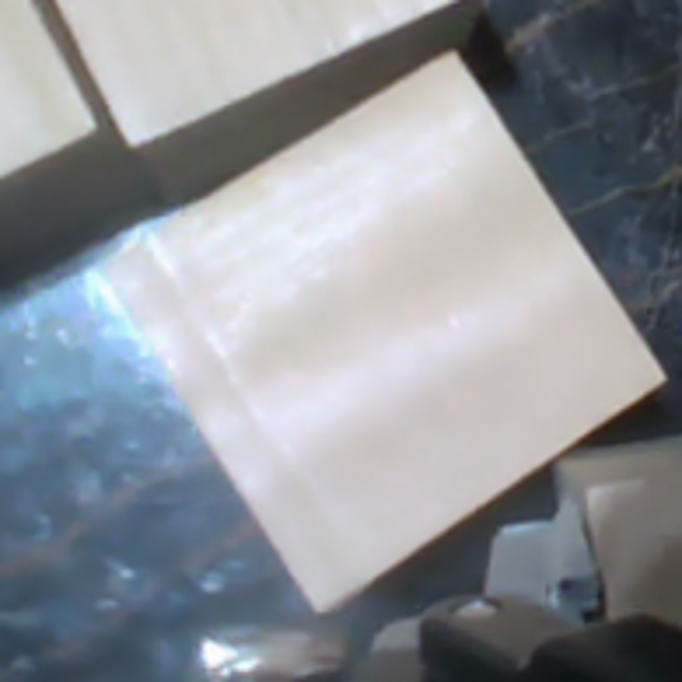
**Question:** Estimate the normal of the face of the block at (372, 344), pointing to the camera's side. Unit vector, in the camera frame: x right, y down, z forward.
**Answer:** [-0.02, -0.04, -1.00]

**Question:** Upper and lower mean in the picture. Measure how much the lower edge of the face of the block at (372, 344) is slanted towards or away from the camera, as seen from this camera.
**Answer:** 2 degrees towards the camera

